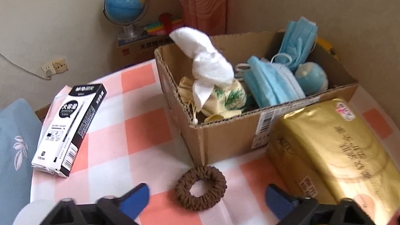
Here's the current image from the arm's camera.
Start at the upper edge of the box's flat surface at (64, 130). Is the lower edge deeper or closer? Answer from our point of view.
Closer

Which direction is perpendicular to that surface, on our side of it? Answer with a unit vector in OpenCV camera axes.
x=-0.02, y=-0.68, z=-0.73

